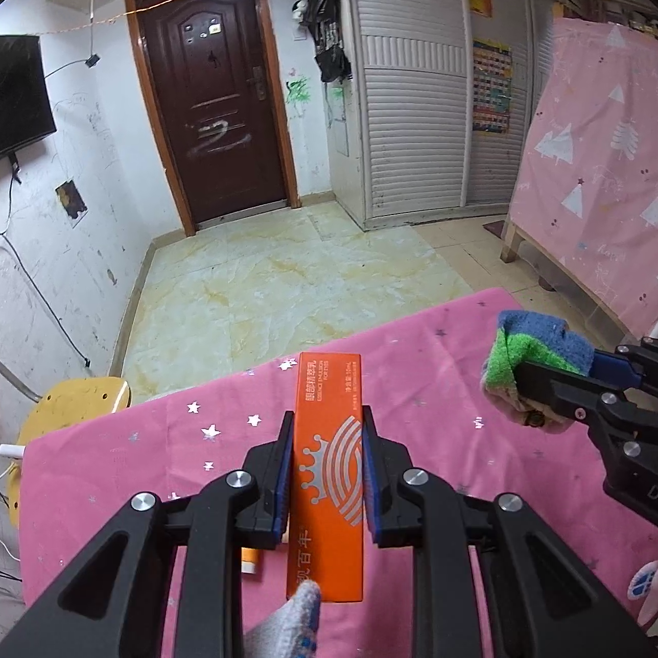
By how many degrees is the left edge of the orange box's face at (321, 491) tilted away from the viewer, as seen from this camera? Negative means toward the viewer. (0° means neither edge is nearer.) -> 0
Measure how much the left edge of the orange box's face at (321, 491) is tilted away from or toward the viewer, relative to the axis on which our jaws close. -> 0 deg
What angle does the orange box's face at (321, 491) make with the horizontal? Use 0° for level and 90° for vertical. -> 12 deg
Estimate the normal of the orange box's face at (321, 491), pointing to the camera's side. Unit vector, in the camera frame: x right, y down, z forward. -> [0.03, -0.55, -0.84]
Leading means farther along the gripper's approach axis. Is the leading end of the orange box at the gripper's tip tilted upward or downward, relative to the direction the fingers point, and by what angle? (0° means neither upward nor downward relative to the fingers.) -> up by 44 deg
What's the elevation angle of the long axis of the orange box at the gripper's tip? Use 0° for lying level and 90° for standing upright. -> 11 deg
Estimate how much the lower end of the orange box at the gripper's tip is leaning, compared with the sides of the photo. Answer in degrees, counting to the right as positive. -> 0
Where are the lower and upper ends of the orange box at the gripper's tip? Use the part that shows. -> (328, 602) and (326, 352)
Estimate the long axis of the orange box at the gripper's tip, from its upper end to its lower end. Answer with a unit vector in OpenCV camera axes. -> [0.01, 0.84, -0.54]
